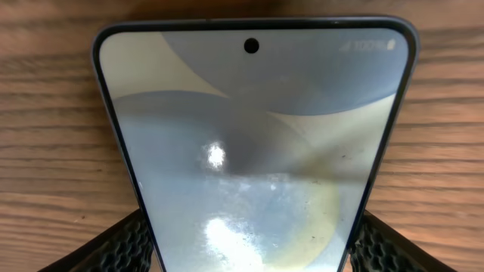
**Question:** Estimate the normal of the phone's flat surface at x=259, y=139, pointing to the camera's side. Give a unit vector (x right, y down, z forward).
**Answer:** [-0.05, 0.45, -0.89]

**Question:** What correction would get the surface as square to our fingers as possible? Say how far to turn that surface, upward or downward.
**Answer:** Turn it 1° up.

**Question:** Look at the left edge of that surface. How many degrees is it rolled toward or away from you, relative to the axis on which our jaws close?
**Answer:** 3° away.

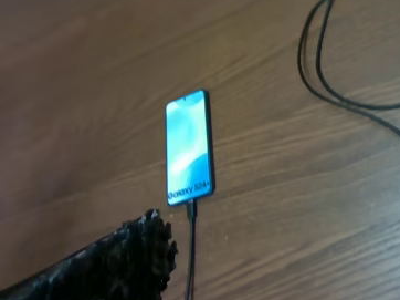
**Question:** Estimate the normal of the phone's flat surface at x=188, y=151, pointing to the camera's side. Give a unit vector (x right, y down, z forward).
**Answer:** [-0.66, -0.22, -0.72]

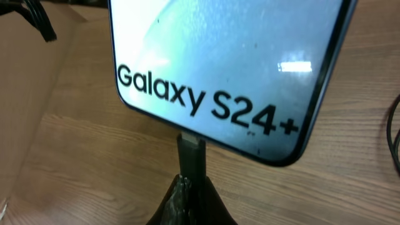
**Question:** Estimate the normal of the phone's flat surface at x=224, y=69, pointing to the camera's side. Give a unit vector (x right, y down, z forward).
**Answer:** [-0.49, 0.28, -0.83]

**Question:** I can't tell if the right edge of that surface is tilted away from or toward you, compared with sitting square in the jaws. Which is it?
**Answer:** Toward.

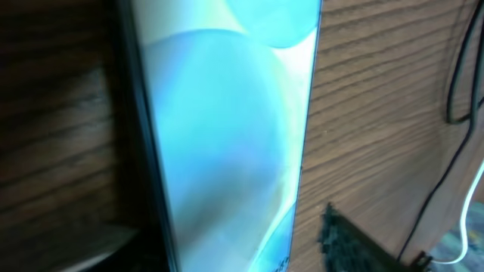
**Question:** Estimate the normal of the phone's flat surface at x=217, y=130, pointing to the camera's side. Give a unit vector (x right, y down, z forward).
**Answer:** [0.57, 0.35, -0.74]

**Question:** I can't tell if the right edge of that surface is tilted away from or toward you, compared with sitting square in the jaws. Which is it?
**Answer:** Away.

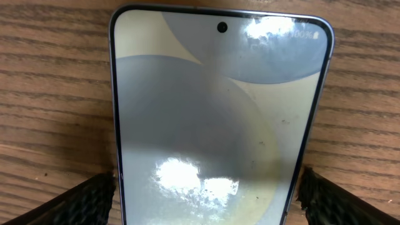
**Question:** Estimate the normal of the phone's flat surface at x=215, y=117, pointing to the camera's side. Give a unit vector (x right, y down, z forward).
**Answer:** [-0.04, 0.33, -0.94]

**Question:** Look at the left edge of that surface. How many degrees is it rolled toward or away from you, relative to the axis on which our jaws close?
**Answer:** 2° away.

